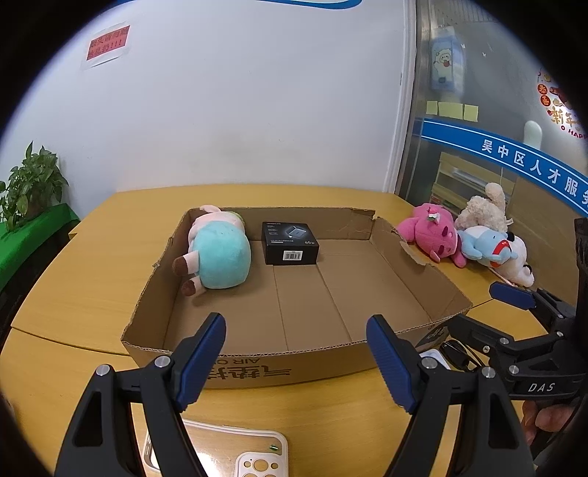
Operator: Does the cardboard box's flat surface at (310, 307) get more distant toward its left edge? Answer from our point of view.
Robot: No.
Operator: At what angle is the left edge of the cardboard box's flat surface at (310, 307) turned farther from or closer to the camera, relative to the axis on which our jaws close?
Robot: 6 degrees closer.
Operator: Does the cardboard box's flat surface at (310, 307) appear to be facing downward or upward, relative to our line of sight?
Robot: Up.
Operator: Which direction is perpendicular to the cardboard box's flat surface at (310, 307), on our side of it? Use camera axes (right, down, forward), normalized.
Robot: x=0.11, y=-0.87, z=-0.48
